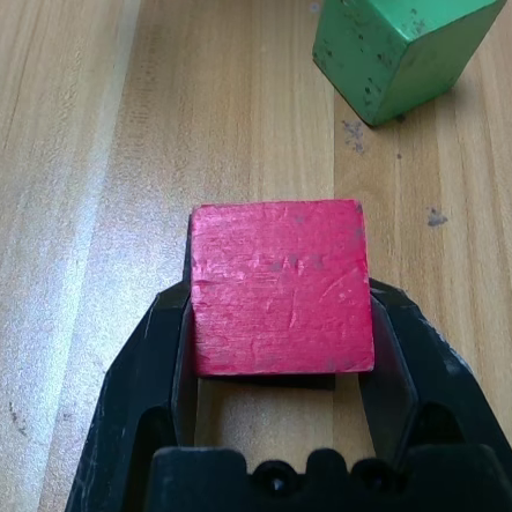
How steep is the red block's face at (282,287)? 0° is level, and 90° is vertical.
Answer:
13 degrees
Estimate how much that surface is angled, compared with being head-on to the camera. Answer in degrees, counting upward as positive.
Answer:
7
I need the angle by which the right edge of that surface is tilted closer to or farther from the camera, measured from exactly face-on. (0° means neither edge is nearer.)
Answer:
farther by 4 degrees
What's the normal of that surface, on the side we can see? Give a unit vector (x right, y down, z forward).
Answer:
(0.01, -0.19, -0.98)
